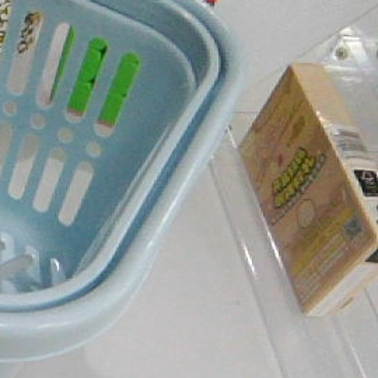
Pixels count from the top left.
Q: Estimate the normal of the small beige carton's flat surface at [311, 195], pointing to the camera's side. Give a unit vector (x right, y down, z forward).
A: [-0.90, -0.06, -0.43]
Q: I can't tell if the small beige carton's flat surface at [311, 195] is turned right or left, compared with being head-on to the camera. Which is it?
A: left
